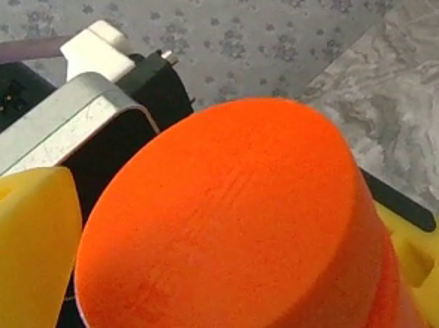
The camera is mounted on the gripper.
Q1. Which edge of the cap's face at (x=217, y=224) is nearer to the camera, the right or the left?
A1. right

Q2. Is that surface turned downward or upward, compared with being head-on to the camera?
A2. up

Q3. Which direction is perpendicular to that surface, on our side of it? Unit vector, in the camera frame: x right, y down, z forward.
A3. (-0.35, -0.60, -0.72)

